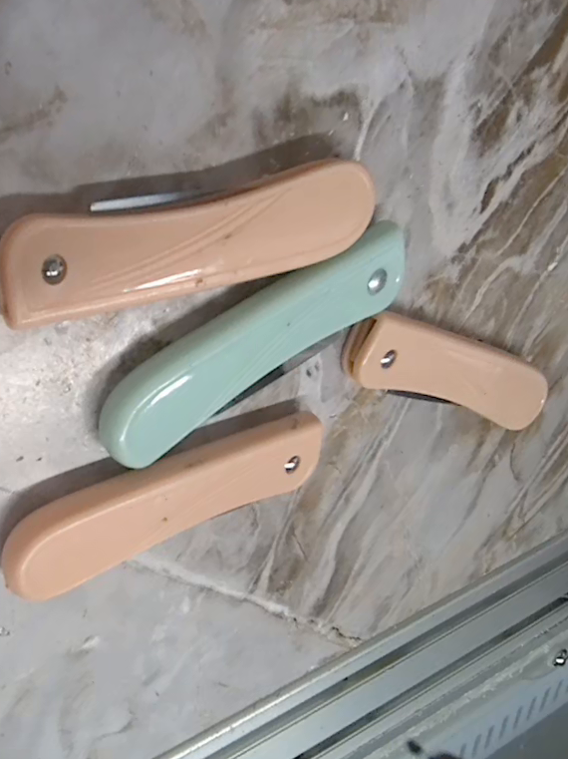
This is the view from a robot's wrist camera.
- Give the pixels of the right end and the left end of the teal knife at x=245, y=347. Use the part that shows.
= x=410, y=244 and x=101, y=439
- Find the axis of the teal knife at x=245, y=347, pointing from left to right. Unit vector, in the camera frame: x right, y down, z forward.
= x=0.75, y=-0.47, z=0.47
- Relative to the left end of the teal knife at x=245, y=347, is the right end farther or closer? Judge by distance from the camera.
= Farther
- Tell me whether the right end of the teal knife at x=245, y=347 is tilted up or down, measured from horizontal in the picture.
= Up
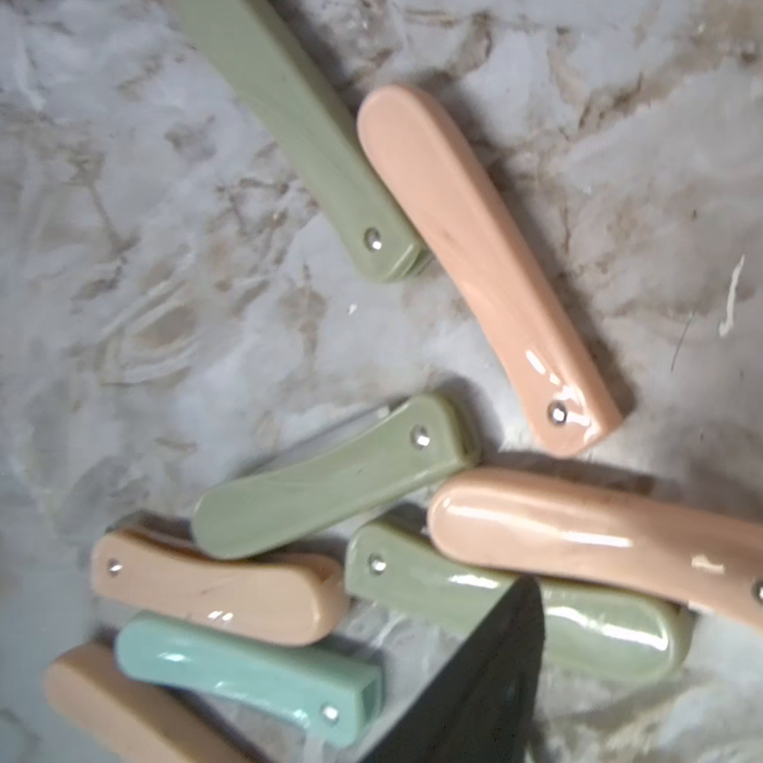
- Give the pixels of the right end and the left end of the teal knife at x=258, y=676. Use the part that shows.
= x=378, y=711 and x=116, y=635
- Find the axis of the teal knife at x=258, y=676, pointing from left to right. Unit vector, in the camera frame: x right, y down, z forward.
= x=0.72, y=0.12, z=-0.68
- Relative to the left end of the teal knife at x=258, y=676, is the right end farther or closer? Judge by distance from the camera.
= Closer
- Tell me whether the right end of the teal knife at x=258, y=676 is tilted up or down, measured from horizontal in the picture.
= Down
